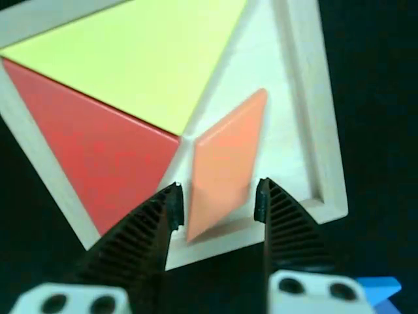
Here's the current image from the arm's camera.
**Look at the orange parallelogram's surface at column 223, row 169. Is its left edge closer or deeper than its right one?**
closer

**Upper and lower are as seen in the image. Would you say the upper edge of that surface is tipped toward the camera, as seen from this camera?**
yes

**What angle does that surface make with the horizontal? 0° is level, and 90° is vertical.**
2 degrees

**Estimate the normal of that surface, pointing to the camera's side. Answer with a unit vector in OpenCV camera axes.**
(0.09, 0.39, -0.92)

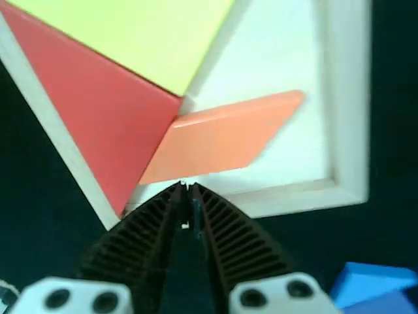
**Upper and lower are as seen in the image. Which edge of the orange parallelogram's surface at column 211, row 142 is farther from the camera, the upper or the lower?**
the lower edge

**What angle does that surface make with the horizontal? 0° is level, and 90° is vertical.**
1 degree

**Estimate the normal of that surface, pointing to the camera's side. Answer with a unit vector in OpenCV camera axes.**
(-0.11, 0.54, -0.84)

